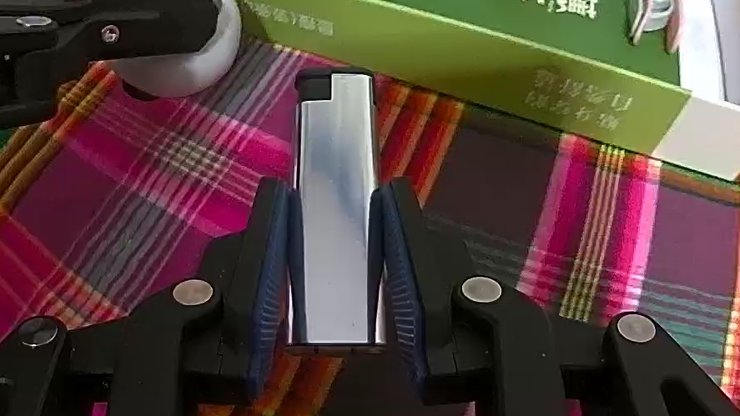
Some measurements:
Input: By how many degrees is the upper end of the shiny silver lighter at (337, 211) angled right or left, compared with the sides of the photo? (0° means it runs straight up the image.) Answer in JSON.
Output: {"direction": "right", "degrees": 1}
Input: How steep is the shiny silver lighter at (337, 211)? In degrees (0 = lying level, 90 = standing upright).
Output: 5 deg
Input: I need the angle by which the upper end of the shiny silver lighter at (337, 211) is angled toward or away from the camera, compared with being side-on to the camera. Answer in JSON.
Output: {"direction": "away", "degrees": 23}
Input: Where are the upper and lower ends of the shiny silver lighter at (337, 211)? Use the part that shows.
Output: (338, 68) and (335, 353)
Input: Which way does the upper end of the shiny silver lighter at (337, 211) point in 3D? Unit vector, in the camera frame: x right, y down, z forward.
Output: [-0.02, -0.93, 0.37]
